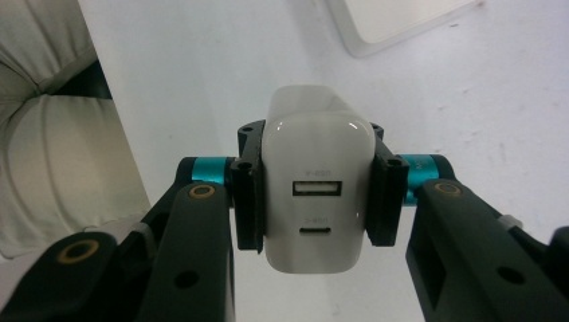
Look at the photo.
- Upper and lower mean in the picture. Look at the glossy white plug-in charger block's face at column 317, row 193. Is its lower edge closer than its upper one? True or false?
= false
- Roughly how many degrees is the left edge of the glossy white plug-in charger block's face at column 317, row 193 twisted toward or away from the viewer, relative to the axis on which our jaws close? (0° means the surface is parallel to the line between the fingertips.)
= 0 deg
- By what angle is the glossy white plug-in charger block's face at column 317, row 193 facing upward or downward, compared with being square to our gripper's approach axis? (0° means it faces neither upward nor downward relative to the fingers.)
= 2 deg down
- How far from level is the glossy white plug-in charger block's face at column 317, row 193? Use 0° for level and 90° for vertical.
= 14 deg
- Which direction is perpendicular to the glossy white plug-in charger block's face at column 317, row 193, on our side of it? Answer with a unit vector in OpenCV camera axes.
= x=0.01, y=0.34, z=-0.94
